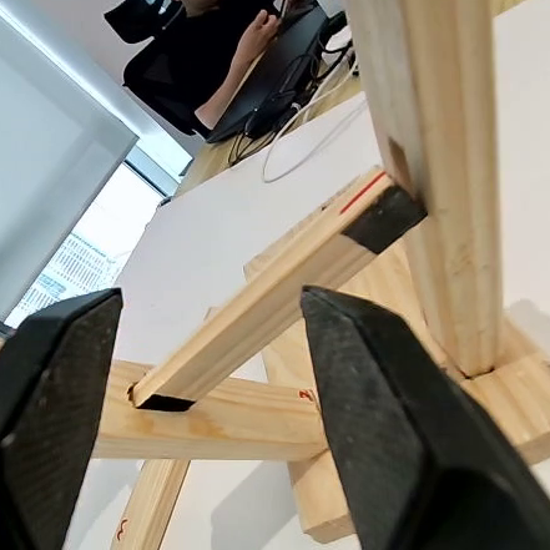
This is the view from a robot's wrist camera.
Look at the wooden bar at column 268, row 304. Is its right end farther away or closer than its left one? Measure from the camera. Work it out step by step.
Ends: right column 399, row 187; left column 143, row 414
Axis, left to right (right, down, forward): (0.70, -0.65, -0.31)
Result: Closer.

